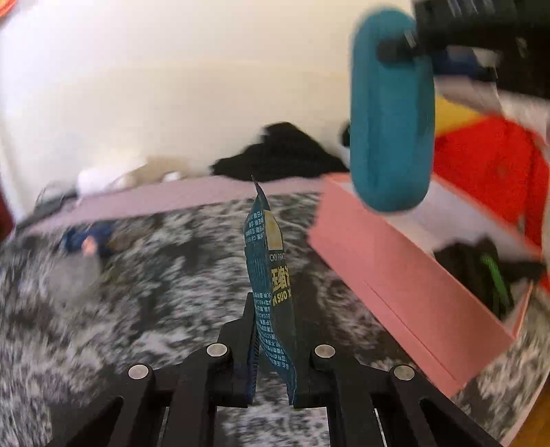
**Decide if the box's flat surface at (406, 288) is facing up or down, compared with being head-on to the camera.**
down

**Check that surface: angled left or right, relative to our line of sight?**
left

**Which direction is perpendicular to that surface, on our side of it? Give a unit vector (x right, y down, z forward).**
[-0.88, 0.17, -0.44]

